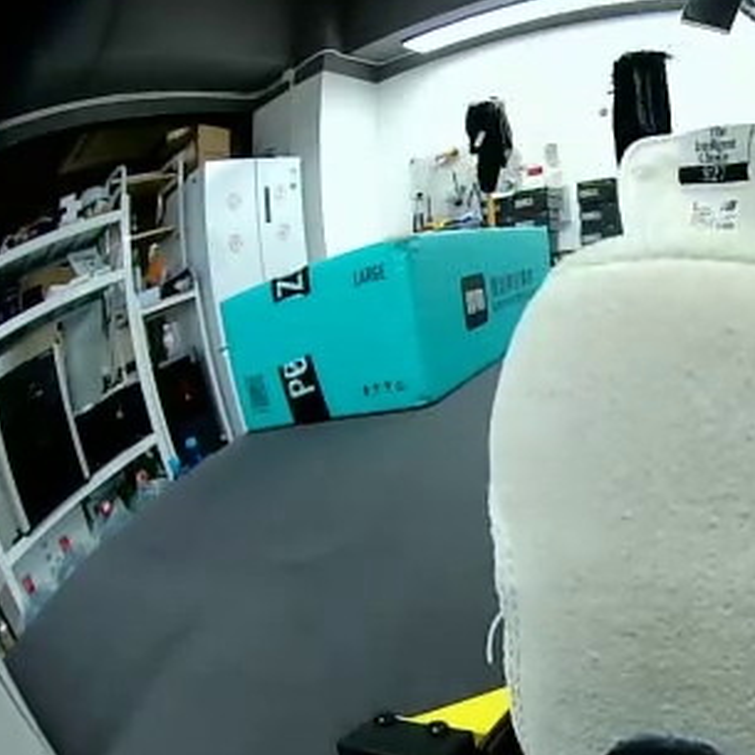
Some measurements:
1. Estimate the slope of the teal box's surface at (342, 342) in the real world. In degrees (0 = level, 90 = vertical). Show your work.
Normal (right, down, forward): [-0.55, 0.30, -0.78]
Up: [-0.24, -0.96, -0.16]
Result: 88 deg.
